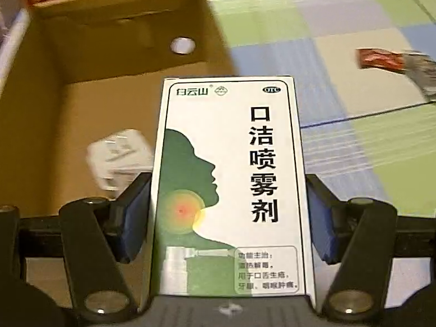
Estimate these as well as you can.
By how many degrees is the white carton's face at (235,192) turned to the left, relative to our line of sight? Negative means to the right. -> 2
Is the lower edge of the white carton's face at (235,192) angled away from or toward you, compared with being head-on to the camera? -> Toward
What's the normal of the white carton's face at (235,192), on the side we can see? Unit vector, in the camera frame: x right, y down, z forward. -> (-0.07, -0.49, -0.87)
